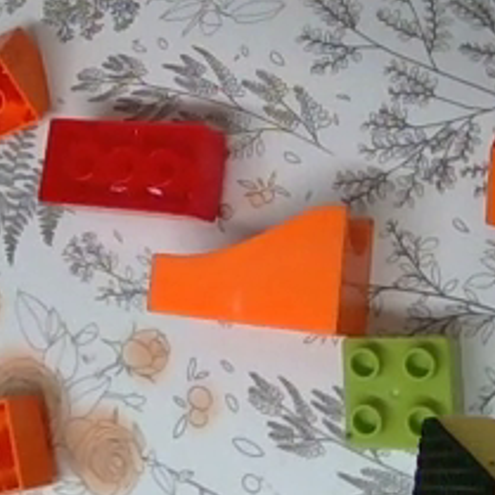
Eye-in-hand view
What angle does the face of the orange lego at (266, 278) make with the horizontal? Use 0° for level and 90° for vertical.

0 degrees

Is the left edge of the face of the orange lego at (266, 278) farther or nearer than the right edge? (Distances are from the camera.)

farther

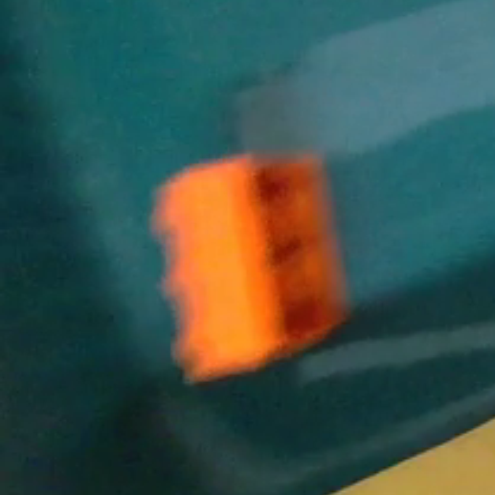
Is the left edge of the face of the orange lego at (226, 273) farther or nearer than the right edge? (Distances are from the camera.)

farther

